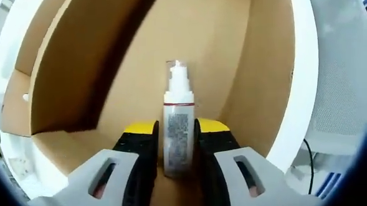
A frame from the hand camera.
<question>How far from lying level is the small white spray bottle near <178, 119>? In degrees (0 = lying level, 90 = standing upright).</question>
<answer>16 deg</answer>
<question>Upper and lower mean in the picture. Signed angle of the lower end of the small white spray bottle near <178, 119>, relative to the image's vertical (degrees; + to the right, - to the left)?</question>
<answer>0</answer>
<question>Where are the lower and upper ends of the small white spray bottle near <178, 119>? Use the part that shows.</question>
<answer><178, 177> and <177, 60></answer>
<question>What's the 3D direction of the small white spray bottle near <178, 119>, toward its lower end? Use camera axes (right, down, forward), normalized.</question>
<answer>(0.02, 0.99, -0.17)</answer>
